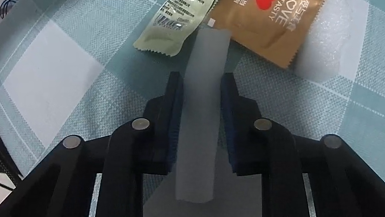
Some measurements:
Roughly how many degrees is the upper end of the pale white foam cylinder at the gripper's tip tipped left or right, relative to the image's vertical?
7 degrees right.

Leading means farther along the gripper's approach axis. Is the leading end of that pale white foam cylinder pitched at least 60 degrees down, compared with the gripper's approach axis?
No.

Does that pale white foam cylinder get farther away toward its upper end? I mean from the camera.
Yes.

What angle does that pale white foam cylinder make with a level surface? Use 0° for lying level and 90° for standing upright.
0 degrees.

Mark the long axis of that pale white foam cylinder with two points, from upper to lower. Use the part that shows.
(211, 28) and (190, 202)

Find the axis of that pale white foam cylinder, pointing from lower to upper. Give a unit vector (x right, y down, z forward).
x=0.13, y=-0.98, z=0.15

